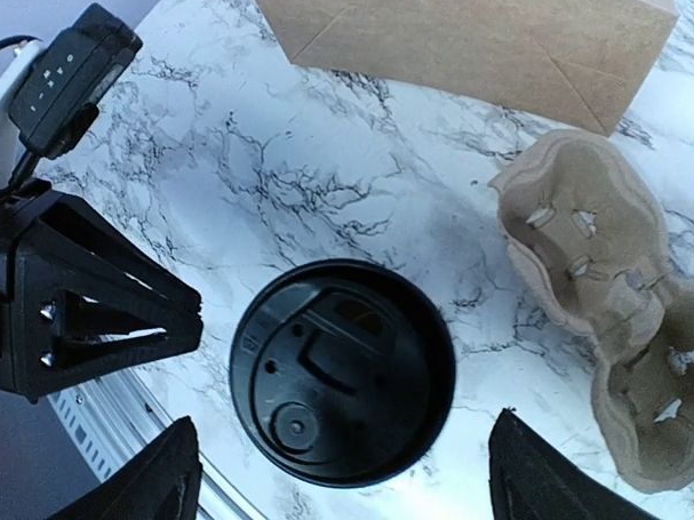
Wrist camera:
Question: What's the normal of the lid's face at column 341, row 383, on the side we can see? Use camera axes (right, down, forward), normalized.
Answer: [-0.23, -0.16, -0.96]

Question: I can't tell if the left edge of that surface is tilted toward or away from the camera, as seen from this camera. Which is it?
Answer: Away

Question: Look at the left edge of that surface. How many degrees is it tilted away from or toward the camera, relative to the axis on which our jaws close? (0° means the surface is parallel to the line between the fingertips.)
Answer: 14 degrees away

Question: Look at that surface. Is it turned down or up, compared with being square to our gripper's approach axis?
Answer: Up

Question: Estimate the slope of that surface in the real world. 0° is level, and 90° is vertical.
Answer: 2 degrees

